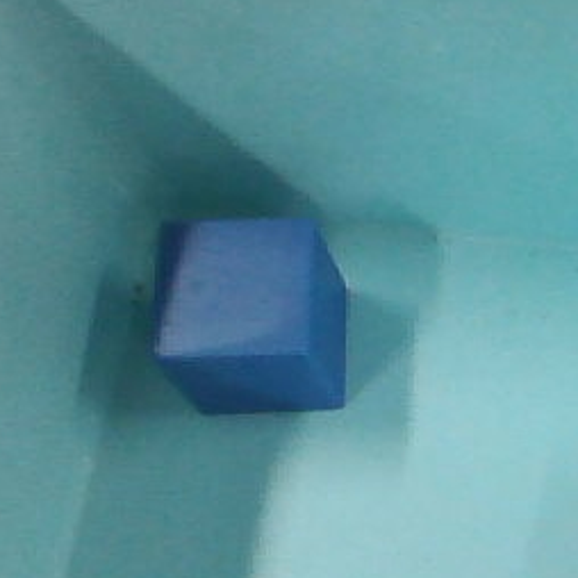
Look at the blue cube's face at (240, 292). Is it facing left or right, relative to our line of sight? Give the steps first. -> Normal (right, down, forward): (-0.26, -0.47, -0.84)
Result: Left
